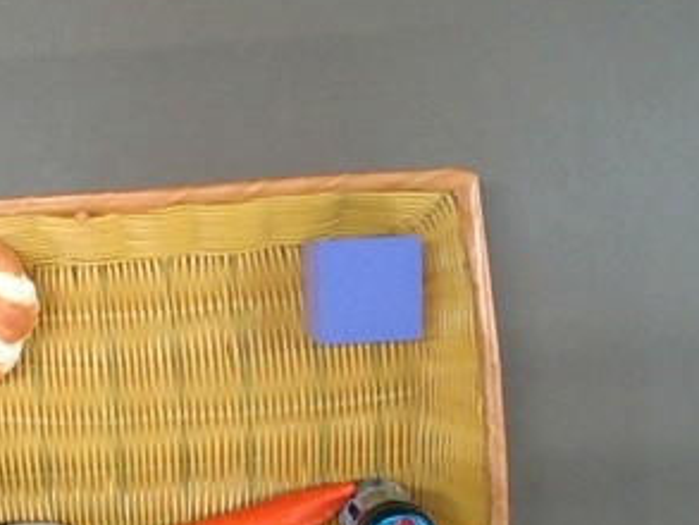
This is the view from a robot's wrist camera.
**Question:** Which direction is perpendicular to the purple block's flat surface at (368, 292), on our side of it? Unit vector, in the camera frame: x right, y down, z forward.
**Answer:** [0.17, -0.01, -0.99]

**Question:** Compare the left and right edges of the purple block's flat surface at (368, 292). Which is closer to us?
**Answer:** the left edge

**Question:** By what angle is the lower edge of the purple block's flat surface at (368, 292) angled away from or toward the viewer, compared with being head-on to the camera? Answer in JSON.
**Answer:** {"direction": "away", "degrees": 2}

